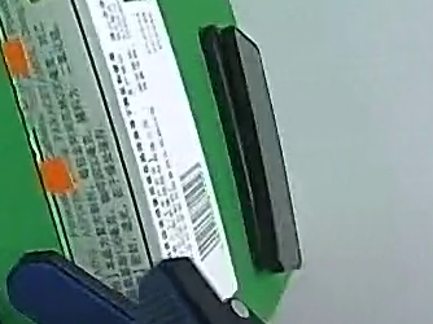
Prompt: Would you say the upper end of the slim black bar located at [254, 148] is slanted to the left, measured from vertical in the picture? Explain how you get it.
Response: Ends: upper [220, 22]; lower [280, 276]
Result: yes

